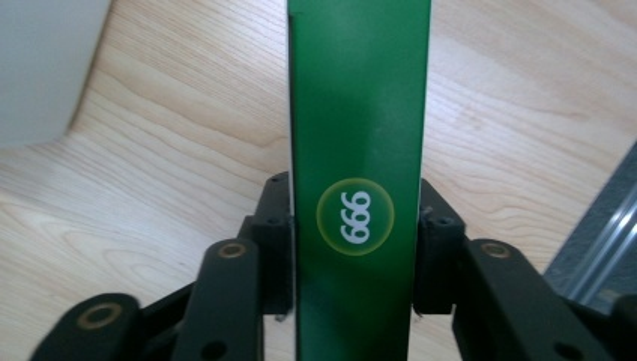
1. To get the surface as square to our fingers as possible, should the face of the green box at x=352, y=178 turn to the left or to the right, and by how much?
Turn it right by 2 deg
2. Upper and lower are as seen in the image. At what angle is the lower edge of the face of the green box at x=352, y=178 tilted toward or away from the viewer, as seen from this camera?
Away by 12 deg
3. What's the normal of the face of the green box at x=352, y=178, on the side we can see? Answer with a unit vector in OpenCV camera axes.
x=-0.03, y=0.21, z=-0.98
